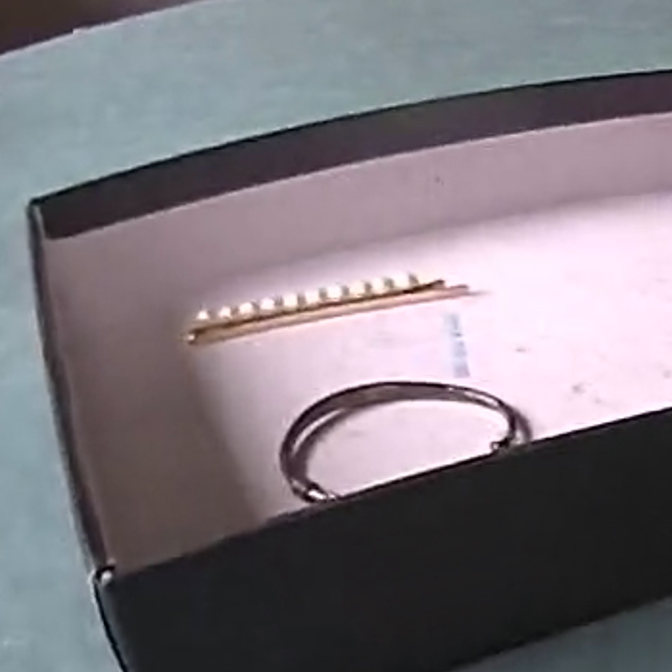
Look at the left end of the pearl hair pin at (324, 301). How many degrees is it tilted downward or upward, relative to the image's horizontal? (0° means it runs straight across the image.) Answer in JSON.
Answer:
{"direction": "down", "degrees": 10}
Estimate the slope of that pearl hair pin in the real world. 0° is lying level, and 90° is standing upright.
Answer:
0 deg.
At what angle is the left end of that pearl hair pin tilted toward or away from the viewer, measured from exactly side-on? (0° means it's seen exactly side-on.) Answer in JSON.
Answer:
{"direction": "toward", "degrees": 2}
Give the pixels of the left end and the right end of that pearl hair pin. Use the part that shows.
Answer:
(186, 328) and (464, 279)
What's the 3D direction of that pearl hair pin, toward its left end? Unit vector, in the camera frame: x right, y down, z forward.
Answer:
[-0.99, 0.15, -0.03]
